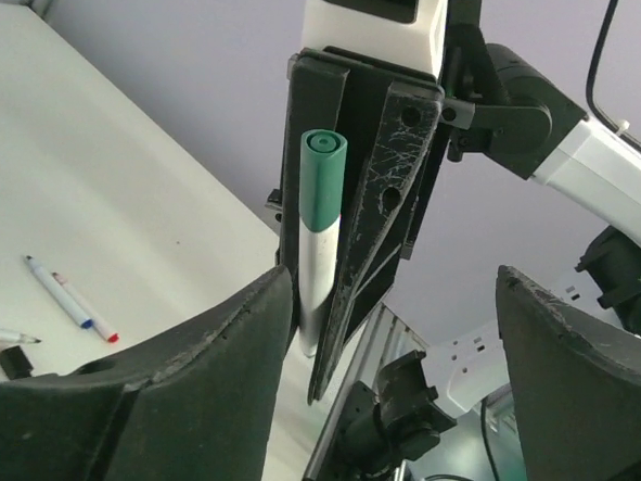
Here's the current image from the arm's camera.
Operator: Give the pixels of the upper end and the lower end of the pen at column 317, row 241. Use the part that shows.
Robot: column 323, row 130 and column 311, row 355
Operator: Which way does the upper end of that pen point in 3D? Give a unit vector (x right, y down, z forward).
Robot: [0.04, -0.71, -0.70]
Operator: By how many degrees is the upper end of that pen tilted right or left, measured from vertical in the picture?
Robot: right by 3°
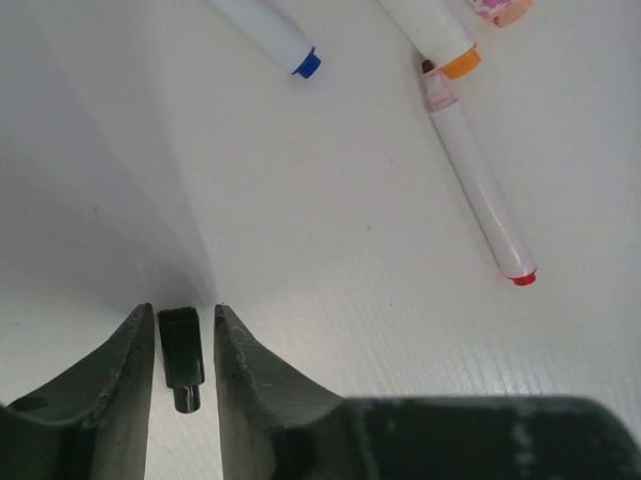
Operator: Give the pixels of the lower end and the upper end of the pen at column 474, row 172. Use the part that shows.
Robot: column 524, row 285 and column 424, row 62
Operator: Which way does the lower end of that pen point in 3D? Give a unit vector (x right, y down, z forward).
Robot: [0.46, 0.81, 0.36]
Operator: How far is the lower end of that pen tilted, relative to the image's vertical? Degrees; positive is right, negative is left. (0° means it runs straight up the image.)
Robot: 24
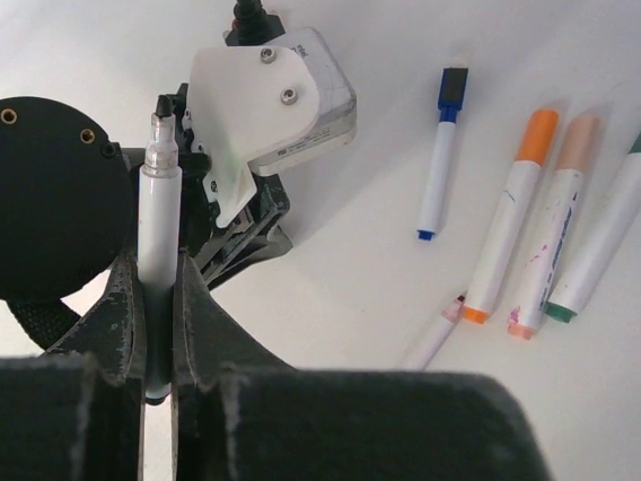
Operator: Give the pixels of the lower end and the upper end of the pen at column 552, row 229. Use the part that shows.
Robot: column 518, row 337 and column 588, row 114
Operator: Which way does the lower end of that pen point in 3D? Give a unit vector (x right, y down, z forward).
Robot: [-0.32, 0.94, -0.11]
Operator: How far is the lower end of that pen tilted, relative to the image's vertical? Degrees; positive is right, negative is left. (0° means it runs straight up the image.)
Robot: -17
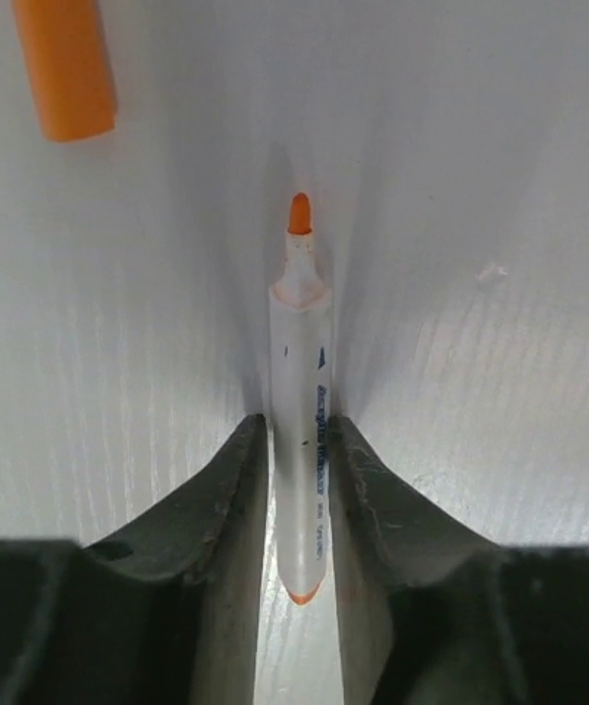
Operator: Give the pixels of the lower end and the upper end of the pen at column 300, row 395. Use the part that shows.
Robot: column 301, row 604 and column 299, row 194
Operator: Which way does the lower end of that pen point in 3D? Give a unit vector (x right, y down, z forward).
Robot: [0.01, 0.87, 0.49]
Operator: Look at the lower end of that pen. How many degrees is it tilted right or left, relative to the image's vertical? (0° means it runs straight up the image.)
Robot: 0°
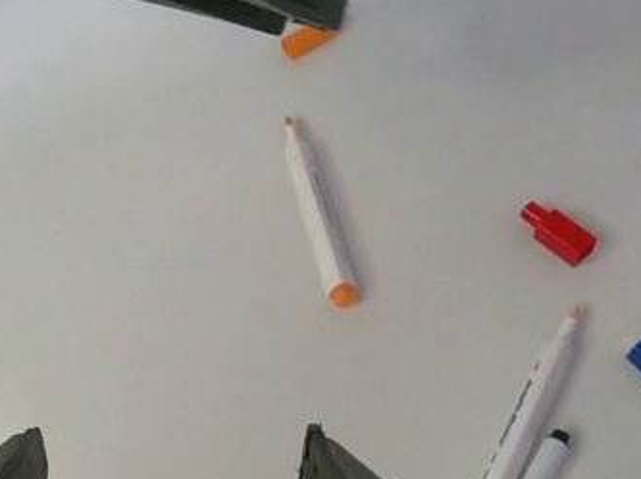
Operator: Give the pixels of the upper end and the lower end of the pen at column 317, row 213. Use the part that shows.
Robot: column 286, row 118 and column 348, row 306
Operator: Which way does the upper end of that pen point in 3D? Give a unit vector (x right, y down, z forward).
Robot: [-0.27, -0.81, 0.52]
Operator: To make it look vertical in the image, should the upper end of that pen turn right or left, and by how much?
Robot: turn it right by 18°
